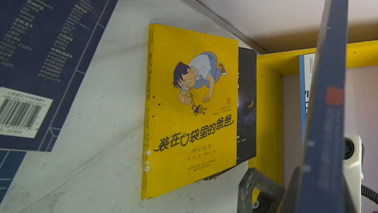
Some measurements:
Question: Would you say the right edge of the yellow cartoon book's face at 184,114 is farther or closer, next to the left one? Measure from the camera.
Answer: farther

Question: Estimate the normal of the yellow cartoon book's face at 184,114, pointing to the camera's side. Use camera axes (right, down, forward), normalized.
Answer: (0.54, -0.01, -0.84)

